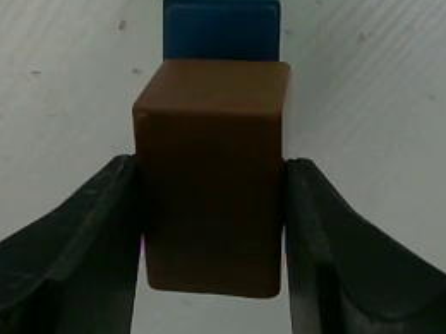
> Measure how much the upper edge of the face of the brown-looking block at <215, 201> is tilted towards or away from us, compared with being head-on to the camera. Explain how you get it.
Normal (right, down, forward): x=-0.12, y=0.48, z=-0.87
Result: 32 deg towards us
